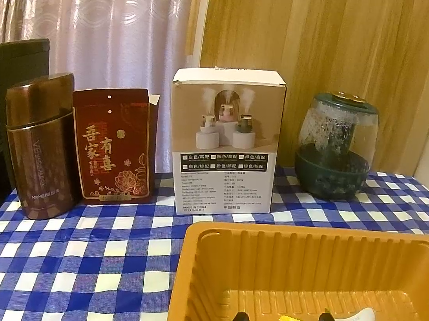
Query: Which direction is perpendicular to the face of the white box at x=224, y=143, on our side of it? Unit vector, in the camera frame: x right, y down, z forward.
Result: [0.00, 0.39, -0.92]
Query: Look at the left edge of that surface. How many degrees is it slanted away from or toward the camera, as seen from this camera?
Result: 2° toward.
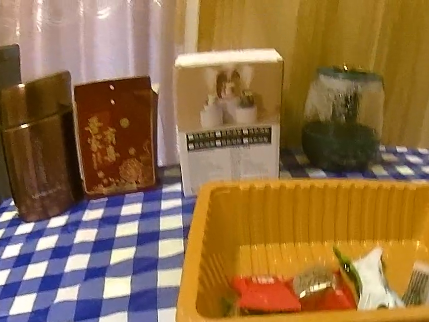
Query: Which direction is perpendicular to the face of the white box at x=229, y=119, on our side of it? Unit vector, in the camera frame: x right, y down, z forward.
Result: [0.03, 0.35, -0.94]
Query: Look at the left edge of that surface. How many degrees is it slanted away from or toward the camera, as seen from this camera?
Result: 4° toward.
